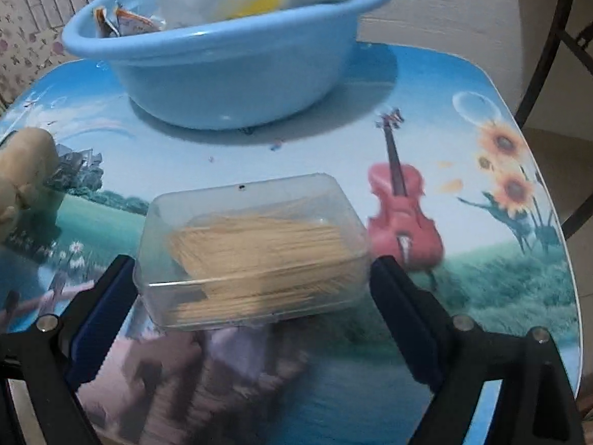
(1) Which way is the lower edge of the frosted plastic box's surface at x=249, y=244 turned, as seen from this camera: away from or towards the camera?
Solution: Towards.
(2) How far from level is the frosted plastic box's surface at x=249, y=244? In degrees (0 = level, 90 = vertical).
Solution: 13 degrees.
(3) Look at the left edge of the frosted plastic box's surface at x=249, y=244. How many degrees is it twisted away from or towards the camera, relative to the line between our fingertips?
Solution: 7 degrees away.
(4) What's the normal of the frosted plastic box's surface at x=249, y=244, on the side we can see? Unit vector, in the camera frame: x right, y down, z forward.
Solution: (-0.04, -0.71, -0.70)
